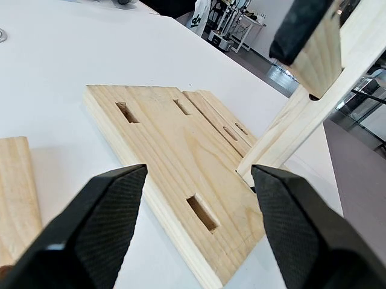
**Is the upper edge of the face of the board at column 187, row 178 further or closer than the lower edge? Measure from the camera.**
Further.

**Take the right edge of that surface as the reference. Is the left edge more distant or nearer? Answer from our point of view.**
Nearer.

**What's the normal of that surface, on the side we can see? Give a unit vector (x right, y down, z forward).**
(0.42, -0.68, -0.61)

